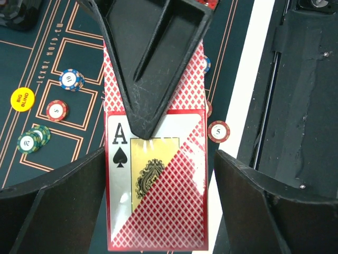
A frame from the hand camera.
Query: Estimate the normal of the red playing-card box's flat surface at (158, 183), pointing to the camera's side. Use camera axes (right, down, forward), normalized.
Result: (-0.02, -0.04, -1.00)
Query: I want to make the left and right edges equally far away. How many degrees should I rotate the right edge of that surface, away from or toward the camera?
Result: Turn it 4 degrees away from the camera
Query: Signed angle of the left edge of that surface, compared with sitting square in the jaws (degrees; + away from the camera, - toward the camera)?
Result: 1
